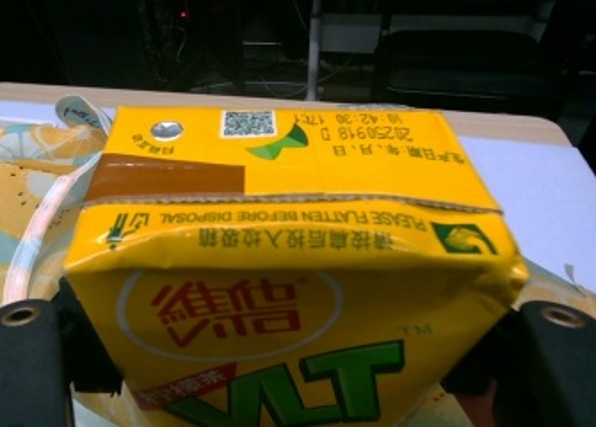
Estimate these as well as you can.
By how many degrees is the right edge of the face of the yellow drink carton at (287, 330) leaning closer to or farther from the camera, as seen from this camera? 6 degrees farther from the camera.
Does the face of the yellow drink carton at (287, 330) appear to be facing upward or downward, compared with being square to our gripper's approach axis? Downward.
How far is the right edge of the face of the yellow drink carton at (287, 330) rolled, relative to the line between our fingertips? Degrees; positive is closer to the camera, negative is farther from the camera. 2
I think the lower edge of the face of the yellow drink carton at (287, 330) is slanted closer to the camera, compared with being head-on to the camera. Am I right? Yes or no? No.
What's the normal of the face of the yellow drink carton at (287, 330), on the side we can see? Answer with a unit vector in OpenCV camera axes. [0.10, 0.61, -0.79]
